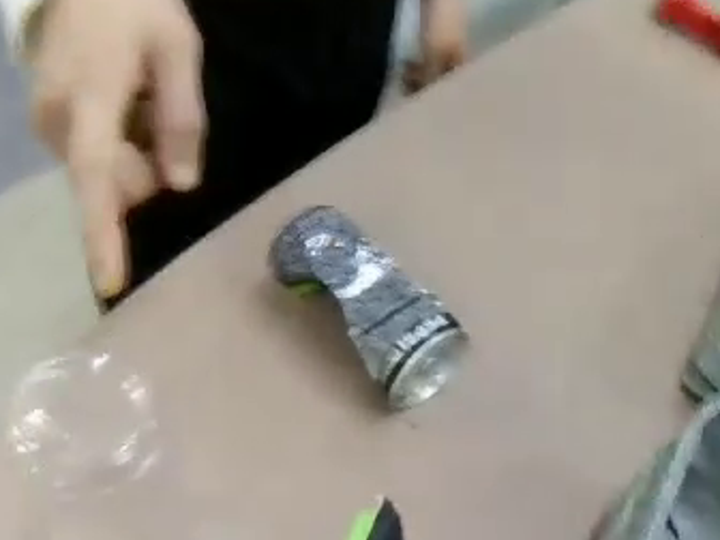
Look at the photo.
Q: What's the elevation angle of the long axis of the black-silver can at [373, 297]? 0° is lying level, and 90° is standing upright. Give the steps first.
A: Ends: upper [297, 214]; lower [450, 379]
Axis, lower to upper (right, down, forward): x=-0.61, y=-0.65, z=0.45
Up: x=0.13, y=-0.70, z=-0.70
Result: 4°
